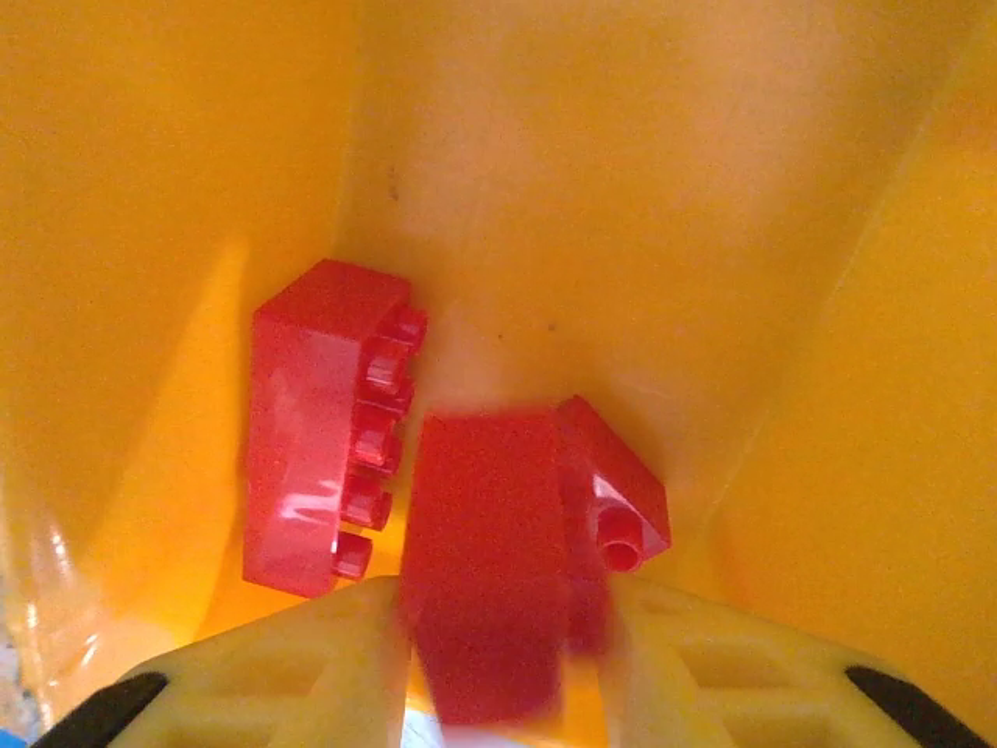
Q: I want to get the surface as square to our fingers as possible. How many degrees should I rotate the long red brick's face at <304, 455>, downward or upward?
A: 0°
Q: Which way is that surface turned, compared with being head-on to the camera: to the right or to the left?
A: to the left
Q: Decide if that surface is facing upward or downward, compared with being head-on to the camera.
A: downward
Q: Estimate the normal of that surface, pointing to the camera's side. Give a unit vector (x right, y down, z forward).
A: (-0.15, 0.44, -0.89)
